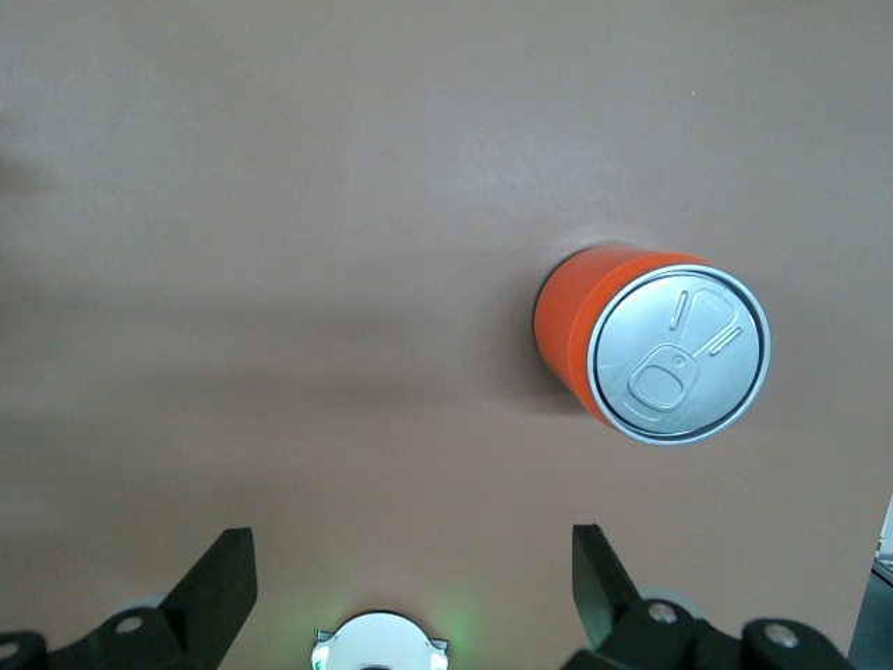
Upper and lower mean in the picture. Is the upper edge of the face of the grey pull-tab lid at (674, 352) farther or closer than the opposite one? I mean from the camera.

closer

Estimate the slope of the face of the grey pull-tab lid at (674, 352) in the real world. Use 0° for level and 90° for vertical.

1 deg

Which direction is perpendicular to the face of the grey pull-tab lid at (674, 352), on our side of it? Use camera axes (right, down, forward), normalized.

[-0.01, 0.21, -0.98]

